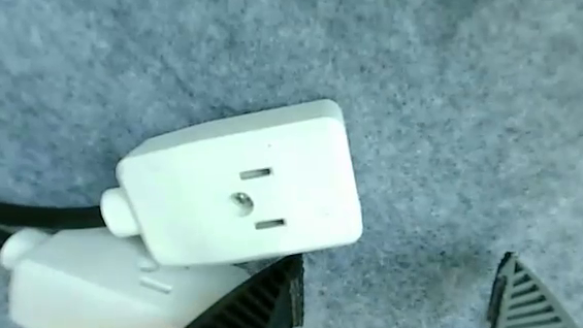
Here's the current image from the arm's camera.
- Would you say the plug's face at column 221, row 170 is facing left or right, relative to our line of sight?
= Left.
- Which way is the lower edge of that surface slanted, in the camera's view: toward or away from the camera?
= Away from the camera.
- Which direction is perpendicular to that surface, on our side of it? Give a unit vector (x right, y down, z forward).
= x=-0.10, y=0.34, z=-0.94
